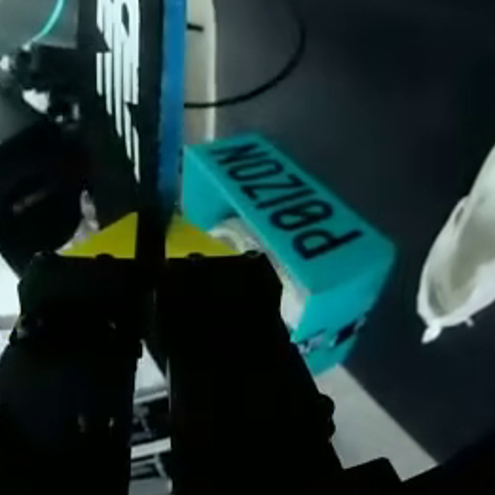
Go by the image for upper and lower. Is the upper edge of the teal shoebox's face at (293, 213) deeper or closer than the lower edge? deeper
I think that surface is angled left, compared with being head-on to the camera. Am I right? nope
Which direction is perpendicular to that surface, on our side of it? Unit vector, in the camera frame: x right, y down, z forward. (0.10, -0.72, -0.68)
